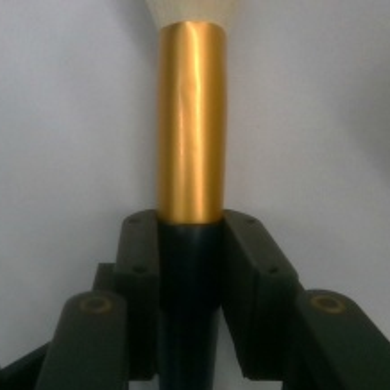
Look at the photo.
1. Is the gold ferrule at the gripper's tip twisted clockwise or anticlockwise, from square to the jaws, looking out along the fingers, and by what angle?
anticlockwise by 1 degree
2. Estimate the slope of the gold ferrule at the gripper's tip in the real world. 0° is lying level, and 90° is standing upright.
3 degrees
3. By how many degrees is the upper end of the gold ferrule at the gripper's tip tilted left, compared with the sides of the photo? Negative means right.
0
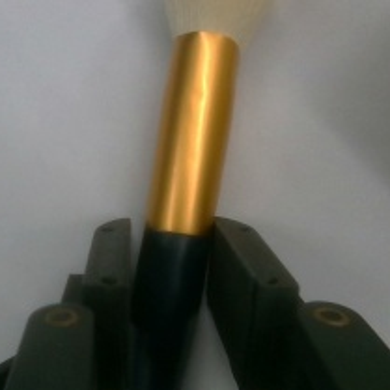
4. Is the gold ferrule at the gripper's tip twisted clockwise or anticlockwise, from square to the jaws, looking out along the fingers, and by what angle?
clockwise by 8 degrees
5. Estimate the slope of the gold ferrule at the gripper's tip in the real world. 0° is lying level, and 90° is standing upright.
6 degrees
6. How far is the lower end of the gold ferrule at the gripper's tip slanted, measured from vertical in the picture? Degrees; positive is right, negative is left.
-9
